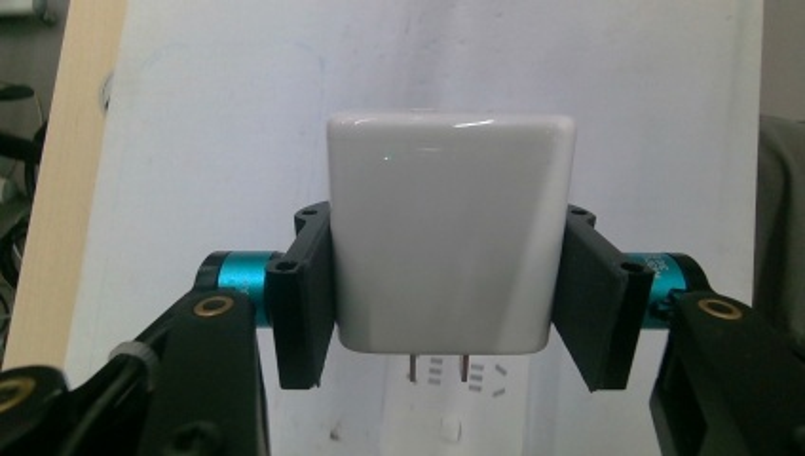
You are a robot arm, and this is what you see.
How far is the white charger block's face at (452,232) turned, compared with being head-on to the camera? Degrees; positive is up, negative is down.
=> -19
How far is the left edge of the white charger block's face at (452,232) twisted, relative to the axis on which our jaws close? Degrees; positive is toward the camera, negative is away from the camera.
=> -2
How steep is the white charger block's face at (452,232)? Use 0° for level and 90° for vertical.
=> 27 degrees
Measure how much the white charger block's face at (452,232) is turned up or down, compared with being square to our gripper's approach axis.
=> down by 1 degree
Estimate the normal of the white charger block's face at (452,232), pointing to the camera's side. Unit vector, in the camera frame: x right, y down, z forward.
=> (-0.03, 0.32, -0.95)
